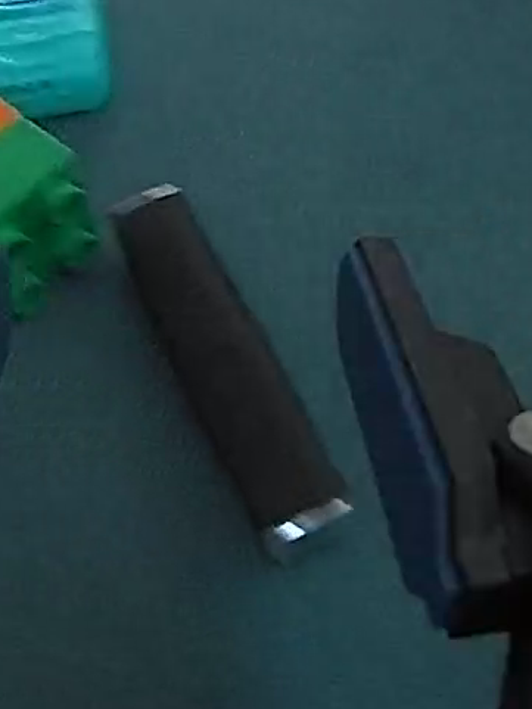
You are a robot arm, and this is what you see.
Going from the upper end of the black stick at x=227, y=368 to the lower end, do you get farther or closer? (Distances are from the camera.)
Closer.
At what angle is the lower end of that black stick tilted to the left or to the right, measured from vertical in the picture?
27° to the right.
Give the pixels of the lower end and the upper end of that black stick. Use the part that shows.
x=315, y=541 and x=141, y=193
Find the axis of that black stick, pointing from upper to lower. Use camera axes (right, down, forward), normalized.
(0.41, 0.78, -0.47)
